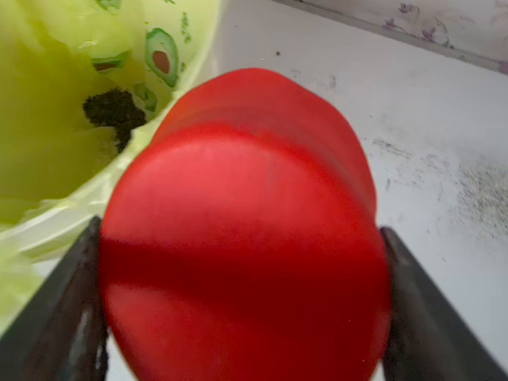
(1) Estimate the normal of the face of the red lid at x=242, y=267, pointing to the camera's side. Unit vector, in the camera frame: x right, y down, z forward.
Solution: (-0.11, 0.45, -0.88)
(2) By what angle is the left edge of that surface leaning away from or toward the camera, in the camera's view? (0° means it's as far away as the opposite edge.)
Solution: 10° away from the camera.
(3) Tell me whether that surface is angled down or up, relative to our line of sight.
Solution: Down.
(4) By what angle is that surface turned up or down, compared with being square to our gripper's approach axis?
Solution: 21° up.
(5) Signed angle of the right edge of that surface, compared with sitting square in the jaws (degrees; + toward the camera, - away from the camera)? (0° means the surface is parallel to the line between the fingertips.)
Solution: 8
